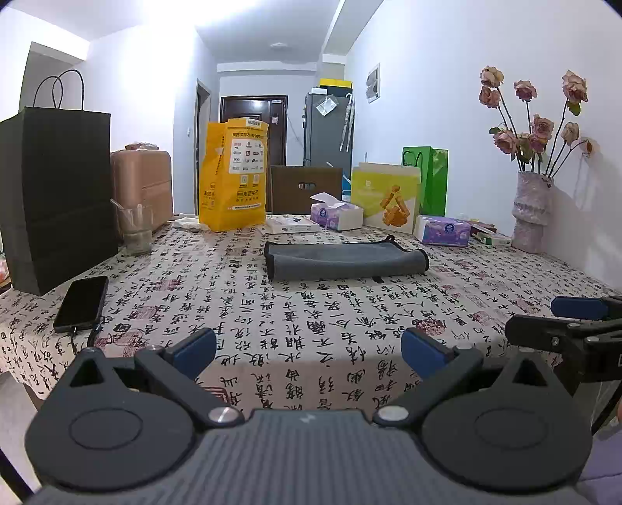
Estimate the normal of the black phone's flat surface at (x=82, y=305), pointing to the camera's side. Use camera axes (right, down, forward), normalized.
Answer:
(0.05, -0.94, -0.34)
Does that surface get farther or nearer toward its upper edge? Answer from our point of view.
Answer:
farther
